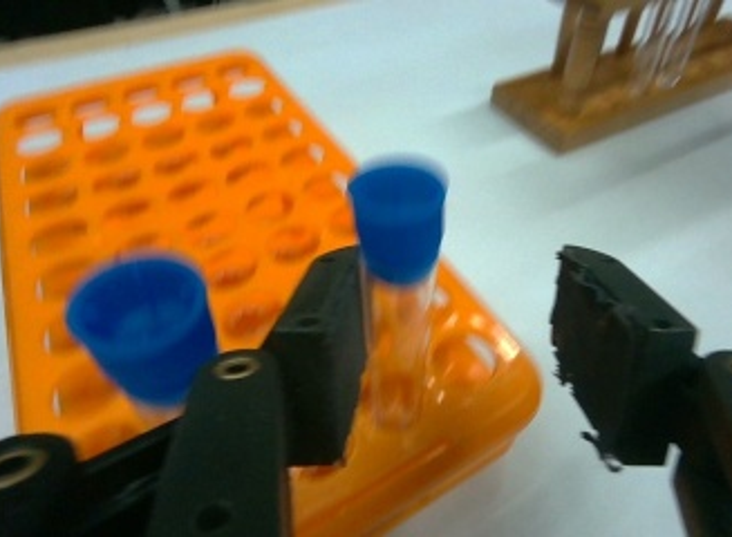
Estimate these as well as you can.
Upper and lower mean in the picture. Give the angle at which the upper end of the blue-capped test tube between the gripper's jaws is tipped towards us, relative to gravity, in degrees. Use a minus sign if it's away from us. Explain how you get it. Ends: upper (395, 159); lower (393, 428)
Axis, lower to upper (right, down, forward): x=-0.03, y=-0.70, z=-0.71
Up: x=-0.06, y=-0.66, z=-0.75
Result: -3
